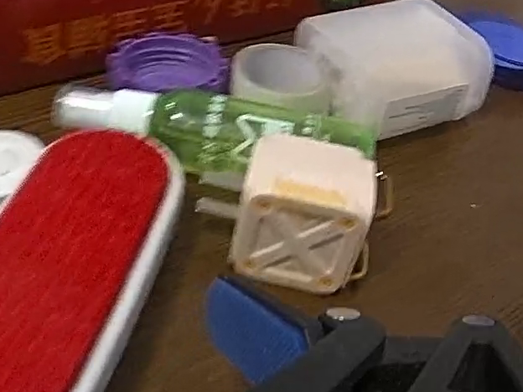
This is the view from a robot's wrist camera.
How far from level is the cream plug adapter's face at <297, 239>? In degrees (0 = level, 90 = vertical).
88 degrees
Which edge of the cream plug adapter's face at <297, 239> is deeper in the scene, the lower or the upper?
lower
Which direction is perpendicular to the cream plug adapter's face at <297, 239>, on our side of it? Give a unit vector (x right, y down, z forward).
(-0.15, 0.62, -0.77)
